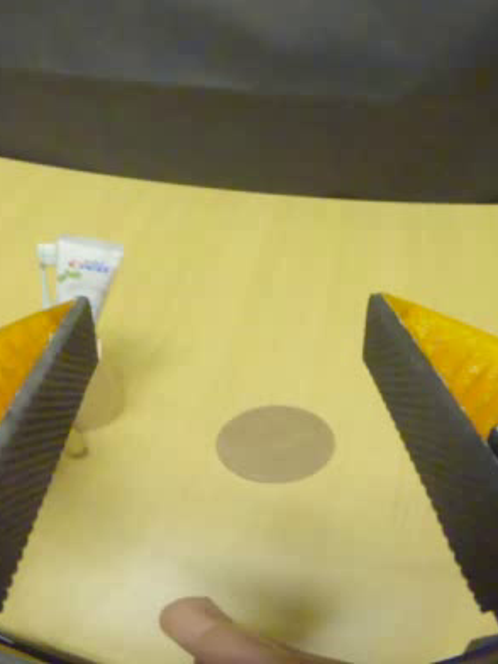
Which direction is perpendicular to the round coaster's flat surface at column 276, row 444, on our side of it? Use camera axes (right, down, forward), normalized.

[-0.02, -0.63, -0.78]

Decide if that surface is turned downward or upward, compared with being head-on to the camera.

up

